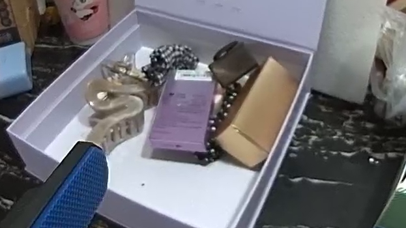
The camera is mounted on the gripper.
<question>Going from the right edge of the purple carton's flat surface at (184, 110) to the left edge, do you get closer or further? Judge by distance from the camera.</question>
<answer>Further.</answer>
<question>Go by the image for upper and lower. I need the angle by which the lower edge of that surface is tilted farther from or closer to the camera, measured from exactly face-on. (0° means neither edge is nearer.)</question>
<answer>41° closer to the camera.</answer>
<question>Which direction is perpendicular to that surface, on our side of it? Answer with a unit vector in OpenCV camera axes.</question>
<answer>x=-0.11, y=-0.64, z=-0.76</answer>
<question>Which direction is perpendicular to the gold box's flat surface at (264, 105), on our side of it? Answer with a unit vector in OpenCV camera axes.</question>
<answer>x=0.41, y=-0.43, z=-0.80</answer>
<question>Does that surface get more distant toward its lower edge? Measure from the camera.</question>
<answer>No.</answer>
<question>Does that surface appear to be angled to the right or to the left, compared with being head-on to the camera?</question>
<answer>To the right.</answer>
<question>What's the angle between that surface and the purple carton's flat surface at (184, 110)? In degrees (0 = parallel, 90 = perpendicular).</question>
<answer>33°.</answer>
